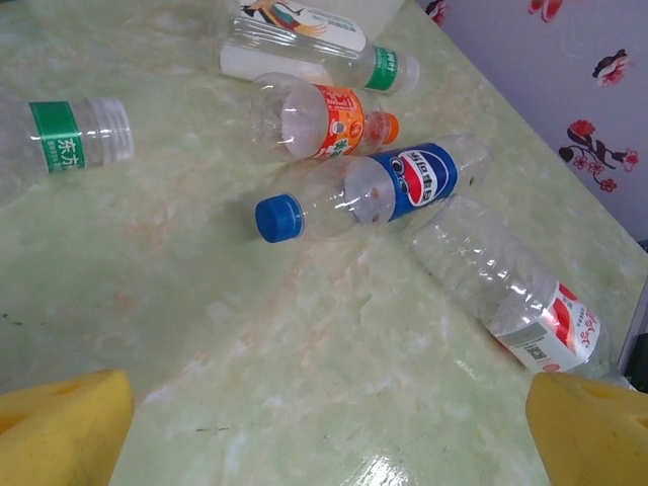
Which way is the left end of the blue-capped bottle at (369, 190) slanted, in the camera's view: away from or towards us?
towards
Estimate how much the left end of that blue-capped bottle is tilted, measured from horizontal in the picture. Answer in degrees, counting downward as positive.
16
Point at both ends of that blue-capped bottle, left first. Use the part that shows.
(256, 223) and (491, 154)
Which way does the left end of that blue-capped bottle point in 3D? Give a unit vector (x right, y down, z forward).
x=-0.84, y=0.29, z=-0.47
